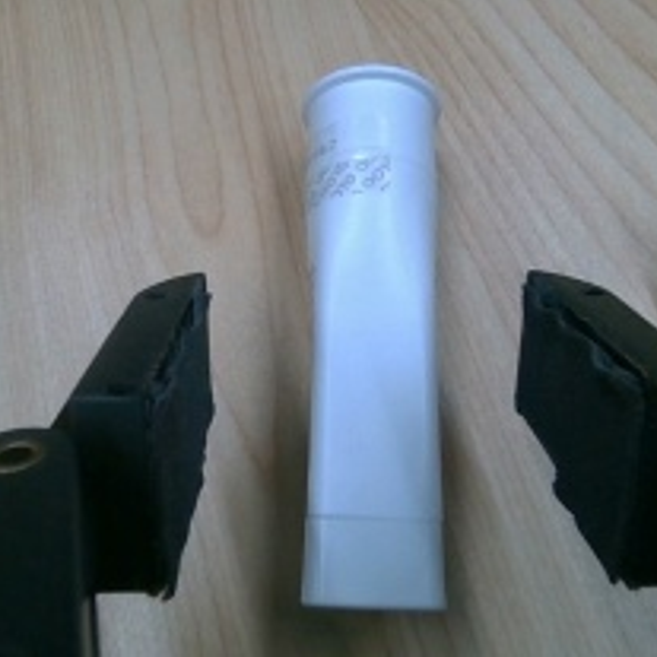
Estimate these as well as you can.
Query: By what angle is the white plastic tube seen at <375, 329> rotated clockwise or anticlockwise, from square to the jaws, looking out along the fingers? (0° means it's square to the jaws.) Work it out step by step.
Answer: Ends: upper <373, 65>; lower <377, 609>
Axis, lower to upper (right, down, forward): [0.02, -0.95, 0.30]
Fingers: [-0.03, -0.38, 0.92]
Result: Clockwise by 2°
